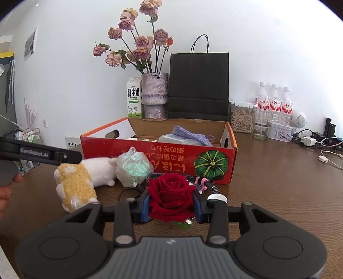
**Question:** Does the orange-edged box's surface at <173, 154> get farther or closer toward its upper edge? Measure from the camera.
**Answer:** Closer

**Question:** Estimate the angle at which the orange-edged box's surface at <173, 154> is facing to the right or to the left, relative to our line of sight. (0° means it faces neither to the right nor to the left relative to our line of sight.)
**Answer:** Left by 16 degrees

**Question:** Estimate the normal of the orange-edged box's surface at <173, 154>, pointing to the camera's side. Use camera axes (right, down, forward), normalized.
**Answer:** x=-0.25, y=0.34, z=-0.91

